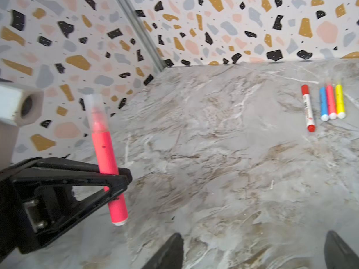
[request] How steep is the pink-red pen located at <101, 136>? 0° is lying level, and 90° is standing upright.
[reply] 55°
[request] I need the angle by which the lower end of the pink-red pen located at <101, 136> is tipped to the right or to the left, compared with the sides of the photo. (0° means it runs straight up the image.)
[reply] to the right by 13°
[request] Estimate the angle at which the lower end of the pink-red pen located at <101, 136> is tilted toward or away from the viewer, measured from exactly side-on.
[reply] away from the viewer by 5°
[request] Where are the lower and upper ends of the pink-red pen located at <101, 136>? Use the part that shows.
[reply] <110, 177> and <91, 94>
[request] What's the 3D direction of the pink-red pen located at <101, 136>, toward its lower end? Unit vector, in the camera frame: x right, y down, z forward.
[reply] [0.16, 0.98, 0.13]
